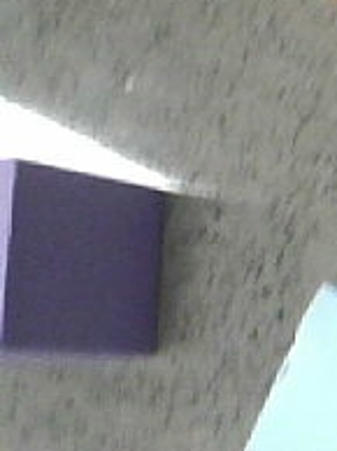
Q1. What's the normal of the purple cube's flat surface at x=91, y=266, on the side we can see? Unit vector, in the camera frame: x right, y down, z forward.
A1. [0.75, -0.07, -0.66]

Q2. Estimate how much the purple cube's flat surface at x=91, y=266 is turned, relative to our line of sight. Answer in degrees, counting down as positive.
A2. -5

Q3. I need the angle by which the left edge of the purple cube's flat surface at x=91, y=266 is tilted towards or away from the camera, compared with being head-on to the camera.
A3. towards the camera by 45 degrees

